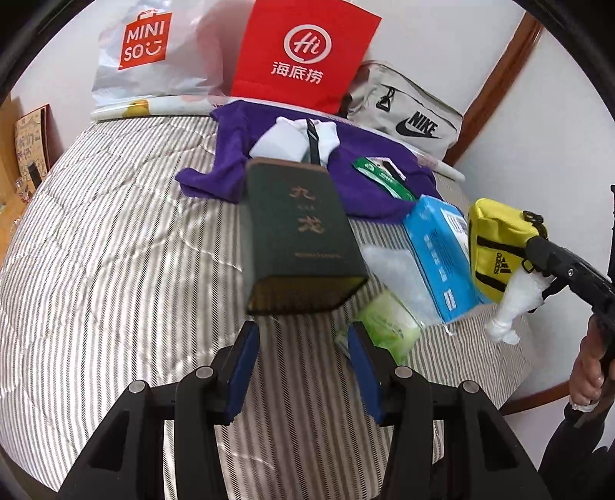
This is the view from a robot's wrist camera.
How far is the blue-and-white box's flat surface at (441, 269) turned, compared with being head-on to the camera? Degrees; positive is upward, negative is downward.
0
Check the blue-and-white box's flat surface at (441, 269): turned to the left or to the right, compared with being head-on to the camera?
left
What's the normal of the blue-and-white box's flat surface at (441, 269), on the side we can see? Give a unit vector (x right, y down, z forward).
[-0.94, -0.02, -0.33]
